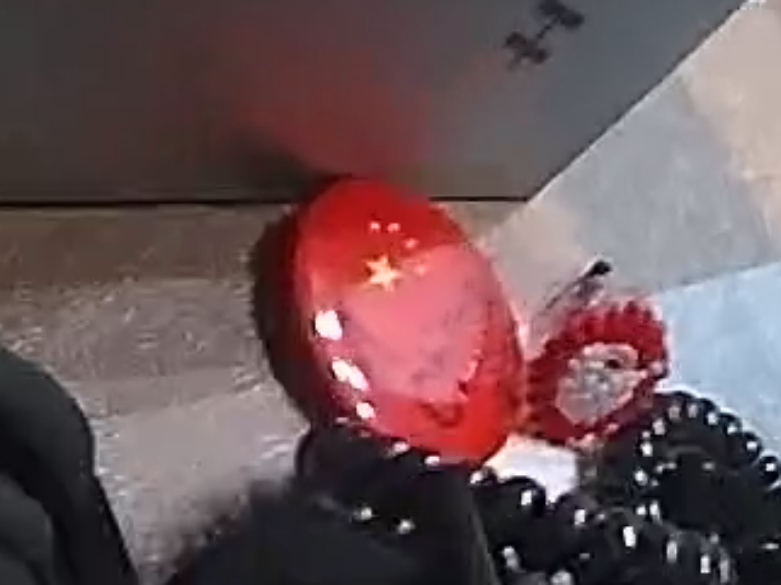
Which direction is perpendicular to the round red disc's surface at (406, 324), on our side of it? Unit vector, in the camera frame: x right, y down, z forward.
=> (0.66, -0.40, -0.64)
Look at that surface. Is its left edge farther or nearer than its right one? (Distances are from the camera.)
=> Nearer.
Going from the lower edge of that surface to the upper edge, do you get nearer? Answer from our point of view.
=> Nope.
